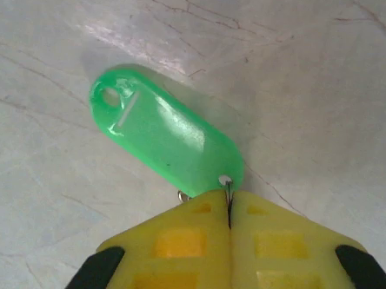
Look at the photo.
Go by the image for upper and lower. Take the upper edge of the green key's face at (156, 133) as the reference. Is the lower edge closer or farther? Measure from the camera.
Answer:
farther
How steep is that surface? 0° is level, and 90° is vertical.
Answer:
7°
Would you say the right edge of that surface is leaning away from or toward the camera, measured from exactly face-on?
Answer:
toward
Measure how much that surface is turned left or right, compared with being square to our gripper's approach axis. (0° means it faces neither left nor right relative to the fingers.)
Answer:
7° left
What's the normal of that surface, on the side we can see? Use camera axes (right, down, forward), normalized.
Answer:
[-0.20, 0.50, -0.84]
